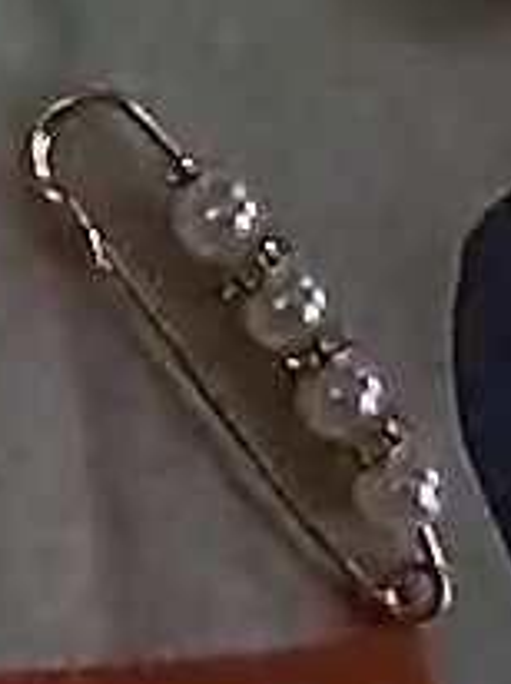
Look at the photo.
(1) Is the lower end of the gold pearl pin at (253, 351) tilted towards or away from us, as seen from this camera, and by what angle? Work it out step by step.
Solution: Ends: lower (445, 608); upper (61, 92)
Axis, upper to lower (right, down, forward): [0.60, 0.80, 0.04]
Result: 2 deg away from us
